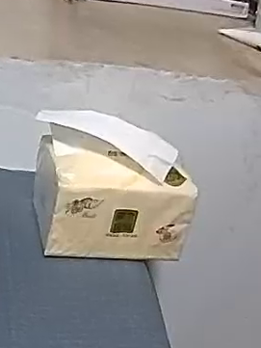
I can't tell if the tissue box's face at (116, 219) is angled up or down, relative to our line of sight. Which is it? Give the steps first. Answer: Normal (right, down, forward): [0.27, 0.49, -0.83]
Result: Down
